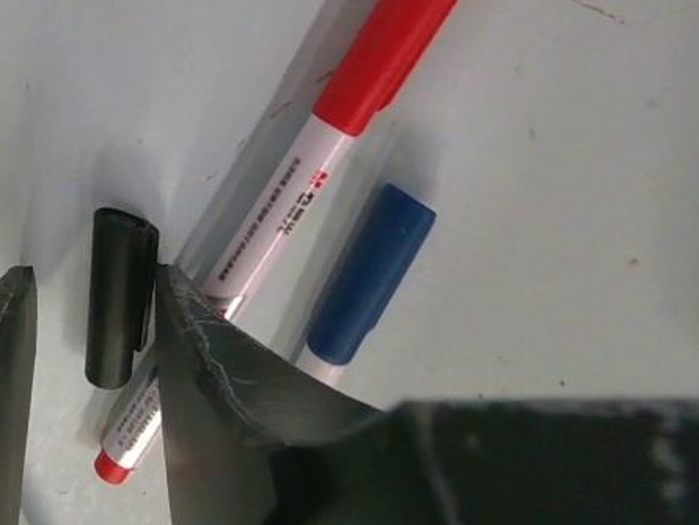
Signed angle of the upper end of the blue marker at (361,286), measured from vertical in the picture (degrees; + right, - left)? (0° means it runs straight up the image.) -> 31
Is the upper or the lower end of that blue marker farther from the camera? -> the lower end
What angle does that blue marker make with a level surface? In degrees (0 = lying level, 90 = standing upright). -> 0°
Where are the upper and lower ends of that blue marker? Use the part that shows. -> (415,196) and (309,374)
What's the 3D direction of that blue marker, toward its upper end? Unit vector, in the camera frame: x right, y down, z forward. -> (0.47, -0.84, -0.28)
